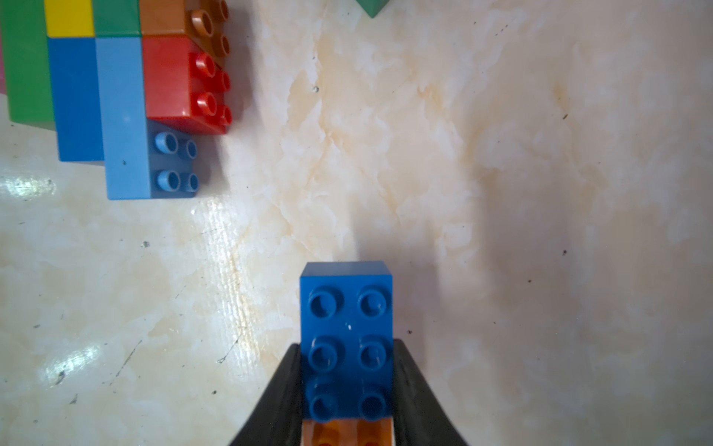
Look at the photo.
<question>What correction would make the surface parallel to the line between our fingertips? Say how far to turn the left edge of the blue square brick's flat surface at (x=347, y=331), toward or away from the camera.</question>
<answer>turn it away from the camera by 2°</answer>
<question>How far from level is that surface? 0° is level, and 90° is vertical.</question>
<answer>7°</answer>
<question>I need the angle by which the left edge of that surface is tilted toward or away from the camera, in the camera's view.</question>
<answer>toward by 1°</answer>
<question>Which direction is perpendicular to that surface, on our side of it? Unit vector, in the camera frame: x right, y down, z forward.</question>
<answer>(0.06, -0.03, -1.00)</answer>
